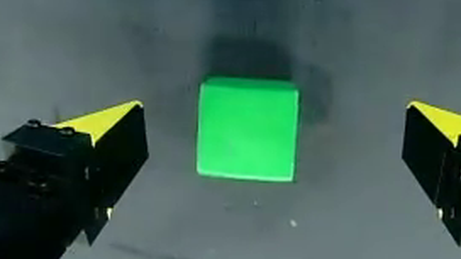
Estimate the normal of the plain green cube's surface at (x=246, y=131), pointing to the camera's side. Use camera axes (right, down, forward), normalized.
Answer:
[-0.07, 0.21, -0.98]
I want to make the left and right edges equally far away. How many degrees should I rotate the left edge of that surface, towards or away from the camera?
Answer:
Turn it towards the camera by 2°.
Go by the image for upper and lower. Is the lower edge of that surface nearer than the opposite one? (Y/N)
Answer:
N
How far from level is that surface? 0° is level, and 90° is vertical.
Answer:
4°.
